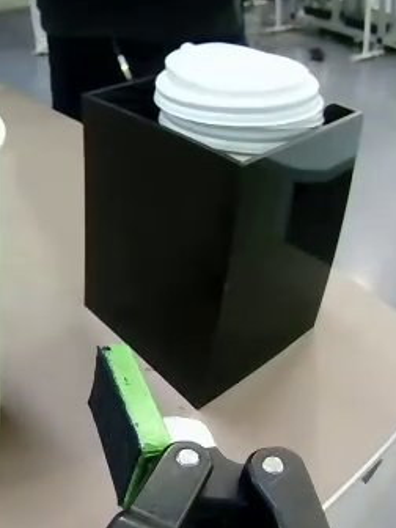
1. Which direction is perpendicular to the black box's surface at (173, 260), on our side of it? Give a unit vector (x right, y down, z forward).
[-0.69, 0.35, -0.64]
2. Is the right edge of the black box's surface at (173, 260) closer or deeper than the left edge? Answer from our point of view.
Closer
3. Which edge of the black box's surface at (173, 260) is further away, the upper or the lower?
Lower
